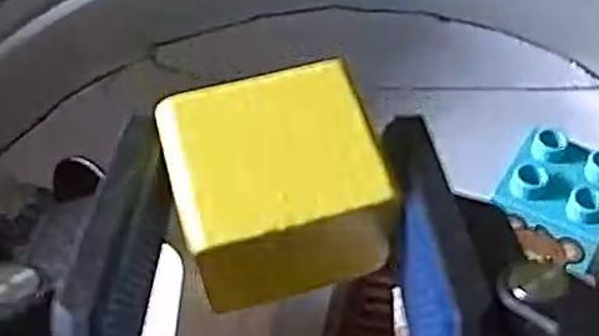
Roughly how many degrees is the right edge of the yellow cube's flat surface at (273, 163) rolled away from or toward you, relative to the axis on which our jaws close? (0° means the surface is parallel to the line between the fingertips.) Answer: 2° toward me
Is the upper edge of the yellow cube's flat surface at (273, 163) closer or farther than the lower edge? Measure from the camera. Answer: Farther
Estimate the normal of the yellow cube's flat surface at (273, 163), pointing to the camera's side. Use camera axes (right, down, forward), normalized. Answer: x=0.00, y=-0.47, z=-0.88
